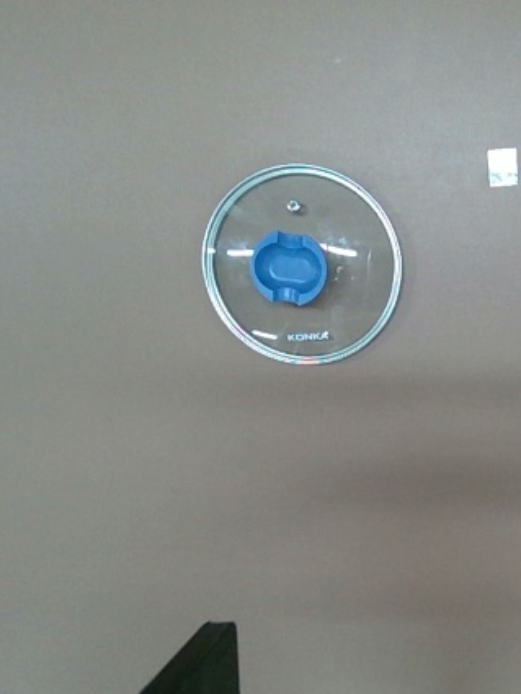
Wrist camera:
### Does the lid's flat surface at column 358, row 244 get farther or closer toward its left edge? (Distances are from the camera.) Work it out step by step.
Normal (right, down, forward): [-0.28, 0.17, -0.94]
Result: farther

